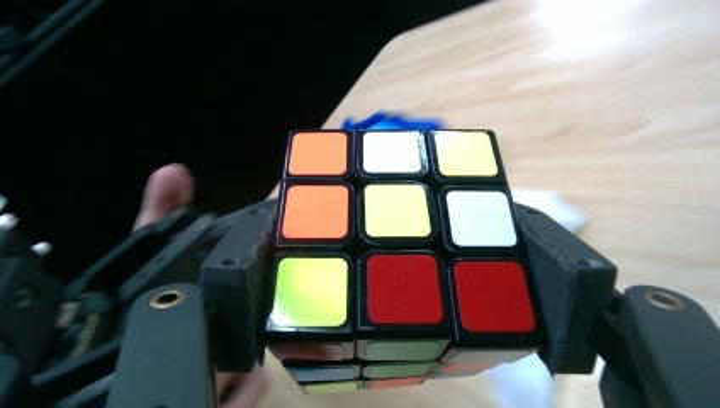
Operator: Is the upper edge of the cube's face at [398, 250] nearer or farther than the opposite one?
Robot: farther
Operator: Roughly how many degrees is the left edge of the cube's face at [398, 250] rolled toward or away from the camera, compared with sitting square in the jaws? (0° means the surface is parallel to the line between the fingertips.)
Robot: 2 degrees toward
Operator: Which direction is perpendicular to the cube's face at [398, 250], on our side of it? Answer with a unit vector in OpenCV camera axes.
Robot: (0.04, -0.50, -0.86)
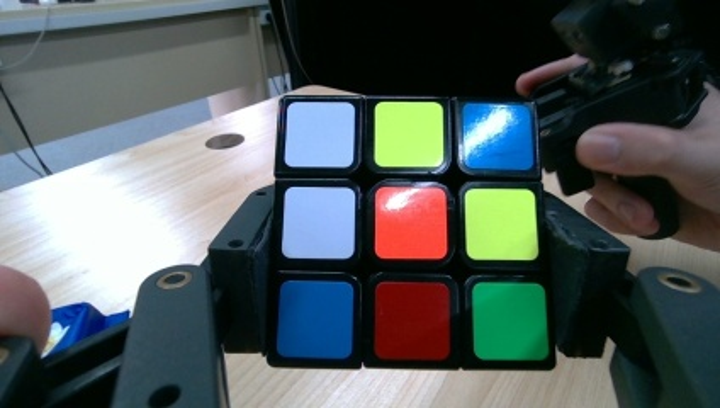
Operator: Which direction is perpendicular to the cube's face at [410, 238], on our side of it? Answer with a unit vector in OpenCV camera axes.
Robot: (-0.02, -0.19, -0.98)
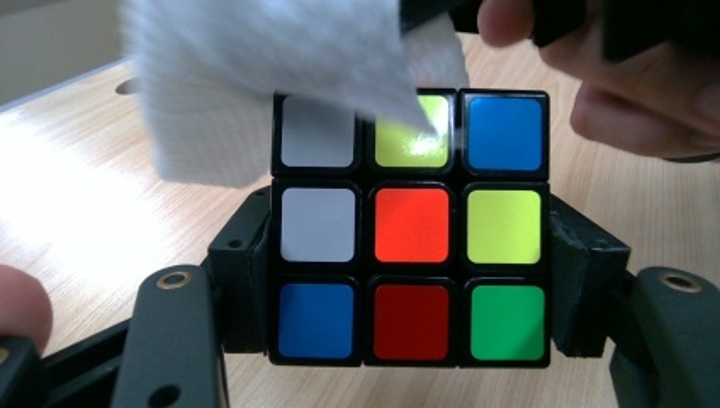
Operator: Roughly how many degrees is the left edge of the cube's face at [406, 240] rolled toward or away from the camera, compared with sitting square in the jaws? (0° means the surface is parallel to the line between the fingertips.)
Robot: 2 degrees away
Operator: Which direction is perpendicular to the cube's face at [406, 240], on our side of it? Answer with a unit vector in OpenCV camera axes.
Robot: (-0.04, -0.08, -1.00)
